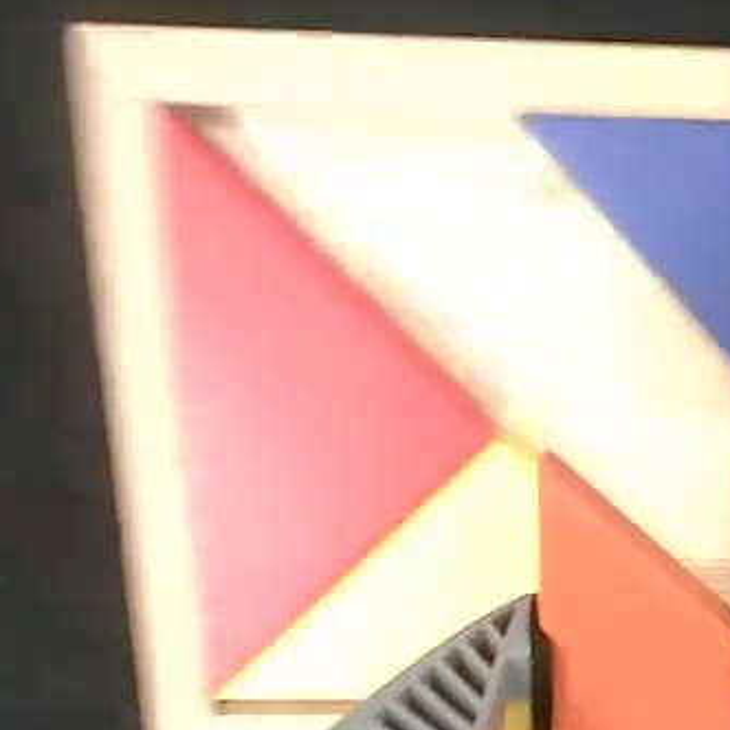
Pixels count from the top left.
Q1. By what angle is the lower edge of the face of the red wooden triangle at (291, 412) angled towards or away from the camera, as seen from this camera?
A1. Away by 16°

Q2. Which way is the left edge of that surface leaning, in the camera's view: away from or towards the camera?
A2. Away

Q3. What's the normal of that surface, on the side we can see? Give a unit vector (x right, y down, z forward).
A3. [-0.20, 0.21, -0.96]

